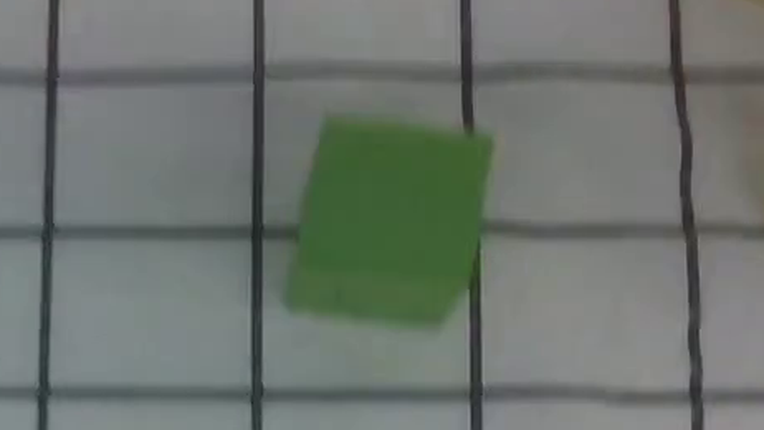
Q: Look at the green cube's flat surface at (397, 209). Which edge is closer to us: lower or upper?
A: The lower edge
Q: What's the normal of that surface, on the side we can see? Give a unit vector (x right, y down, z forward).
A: (0.12, -0.42, -0.90)
